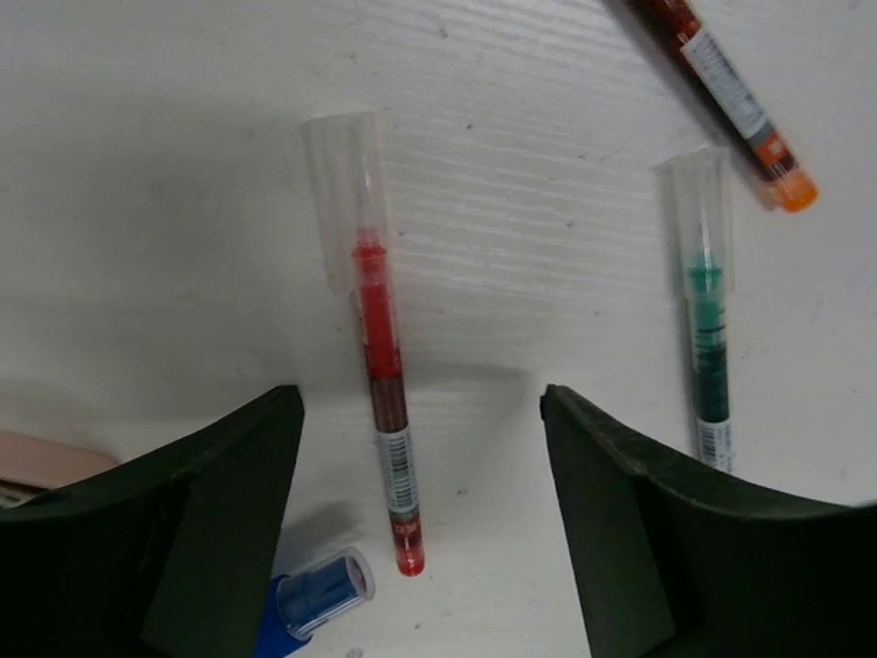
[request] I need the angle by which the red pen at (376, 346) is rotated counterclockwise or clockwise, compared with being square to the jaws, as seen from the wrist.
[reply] 8° counterclockwise
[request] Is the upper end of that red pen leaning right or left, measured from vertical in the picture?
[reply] left
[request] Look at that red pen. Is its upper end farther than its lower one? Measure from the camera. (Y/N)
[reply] N
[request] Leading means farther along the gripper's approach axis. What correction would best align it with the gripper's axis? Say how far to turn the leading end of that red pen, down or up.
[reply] turn it 60° down
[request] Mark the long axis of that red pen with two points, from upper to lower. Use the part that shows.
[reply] (335, 117) and (419, 574)
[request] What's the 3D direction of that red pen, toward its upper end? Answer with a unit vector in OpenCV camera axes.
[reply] (-0.13, -0.93, -0.35)
